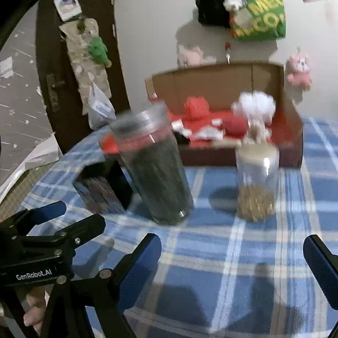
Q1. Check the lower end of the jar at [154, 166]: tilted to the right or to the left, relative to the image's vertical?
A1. right

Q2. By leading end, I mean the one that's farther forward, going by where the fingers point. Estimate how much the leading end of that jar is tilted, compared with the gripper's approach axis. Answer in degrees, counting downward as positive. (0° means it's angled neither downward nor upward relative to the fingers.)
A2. 63

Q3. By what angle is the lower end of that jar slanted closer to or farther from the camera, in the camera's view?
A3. farther by 33°

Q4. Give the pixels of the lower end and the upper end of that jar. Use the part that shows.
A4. [179, 222] and [135, 109]

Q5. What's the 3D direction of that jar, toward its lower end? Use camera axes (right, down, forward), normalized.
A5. x=0.28, y=0.80, z=0.52

